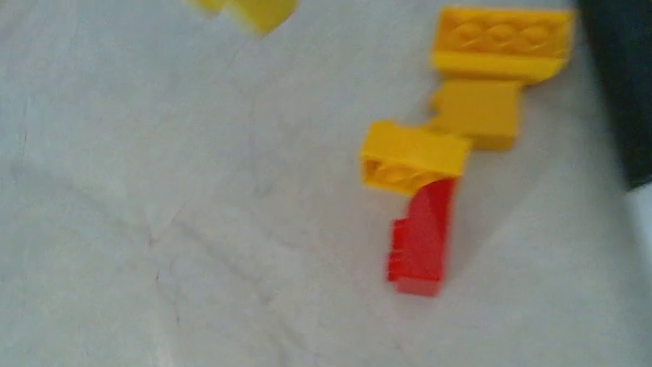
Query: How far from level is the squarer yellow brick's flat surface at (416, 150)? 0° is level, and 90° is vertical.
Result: 0 deg.
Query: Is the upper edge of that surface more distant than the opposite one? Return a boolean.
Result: True
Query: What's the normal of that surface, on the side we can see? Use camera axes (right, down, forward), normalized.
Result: [-0.13, -0.47, -0.87]
